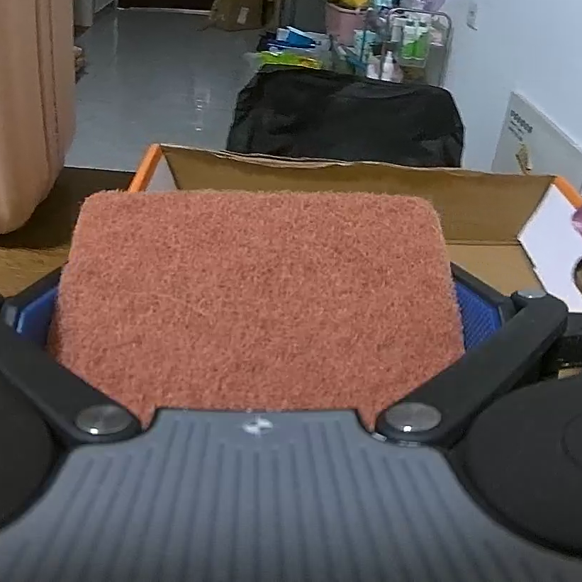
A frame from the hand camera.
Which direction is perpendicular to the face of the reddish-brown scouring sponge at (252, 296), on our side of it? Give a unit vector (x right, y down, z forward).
x=0.07, y=-0.48, z=-0.88
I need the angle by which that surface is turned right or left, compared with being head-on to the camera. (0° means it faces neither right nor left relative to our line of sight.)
Right by 1°
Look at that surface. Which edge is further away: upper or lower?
The upper edge
